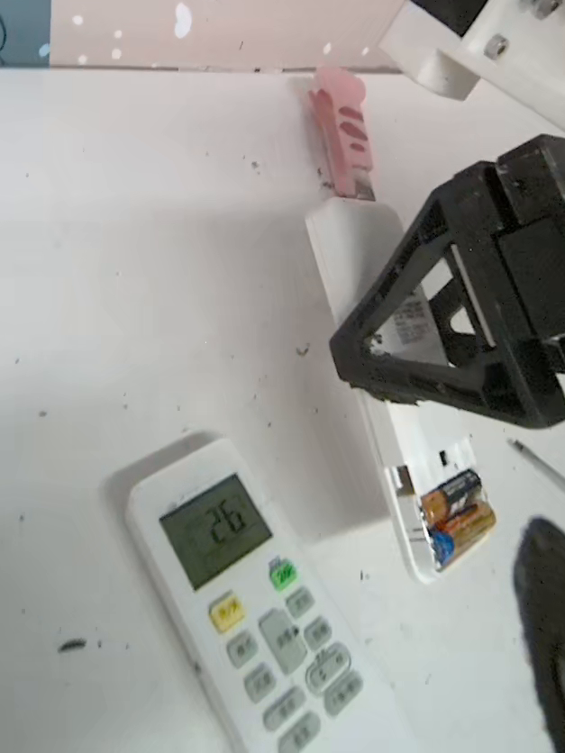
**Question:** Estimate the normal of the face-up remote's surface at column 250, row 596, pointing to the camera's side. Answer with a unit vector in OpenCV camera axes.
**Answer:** x=0.34, y=-0.57, z=-0.75

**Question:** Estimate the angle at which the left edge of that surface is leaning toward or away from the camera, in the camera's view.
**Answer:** 19° toward the camera

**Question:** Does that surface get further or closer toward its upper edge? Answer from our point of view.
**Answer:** further

